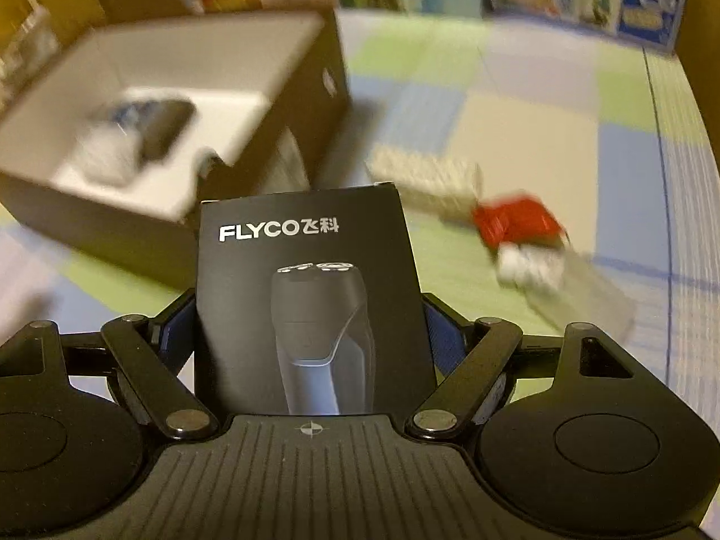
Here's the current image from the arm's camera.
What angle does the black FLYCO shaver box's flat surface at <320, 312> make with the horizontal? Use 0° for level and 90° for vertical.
9°

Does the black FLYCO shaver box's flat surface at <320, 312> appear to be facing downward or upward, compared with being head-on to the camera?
upward

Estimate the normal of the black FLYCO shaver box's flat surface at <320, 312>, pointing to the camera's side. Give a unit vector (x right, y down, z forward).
x=0.06, y=-0.41, z=-0.91

